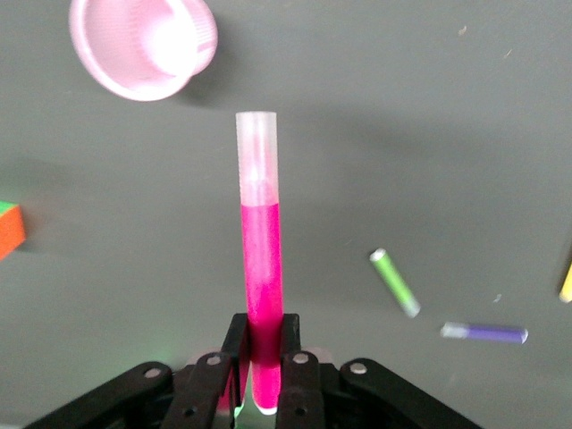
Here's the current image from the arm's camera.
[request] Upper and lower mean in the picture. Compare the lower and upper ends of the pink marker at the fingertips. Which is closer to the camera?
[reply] the upper end
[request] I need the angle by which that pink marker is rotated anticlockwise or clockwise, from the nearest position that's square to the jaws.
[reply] 0°
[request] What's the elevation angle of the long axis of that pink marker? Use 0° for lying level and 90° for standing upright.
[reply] 17°
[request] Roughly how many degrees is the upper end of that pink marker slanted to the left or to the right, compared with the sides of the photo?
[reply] to the left by 2°
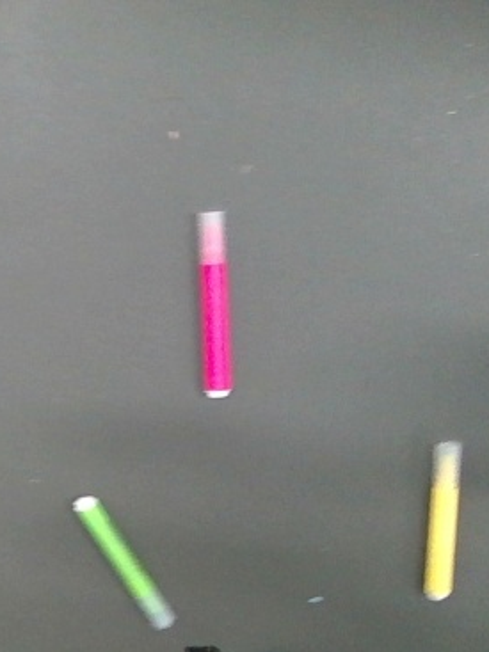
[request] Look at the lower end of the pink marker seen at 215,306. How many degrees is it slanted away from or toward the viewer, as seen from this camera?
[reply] away from the viewer by 7°
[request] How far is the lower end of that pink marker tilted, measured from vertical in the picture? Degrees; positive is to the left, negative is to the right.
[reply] -3
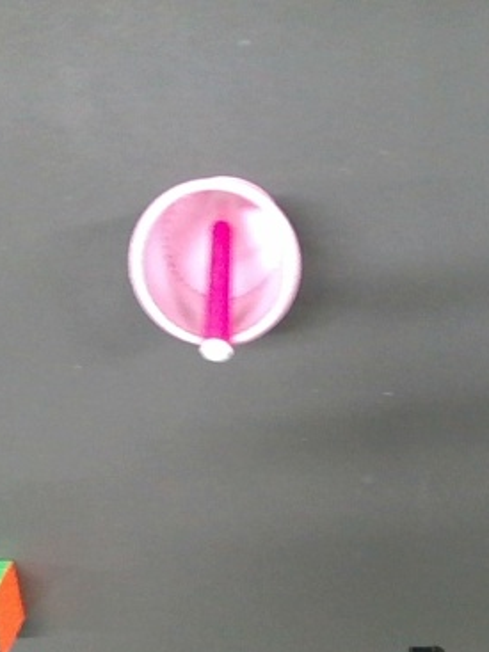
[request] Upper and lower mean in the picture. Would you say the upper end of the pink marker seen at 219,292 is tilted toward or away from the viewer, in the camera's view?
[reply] away from the viewer
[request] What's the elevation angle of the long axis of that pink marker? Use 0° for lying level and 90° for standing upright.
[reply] 59°
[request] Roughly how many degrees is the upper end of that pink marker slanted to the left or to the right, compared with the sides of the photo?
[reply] to the right by 3°
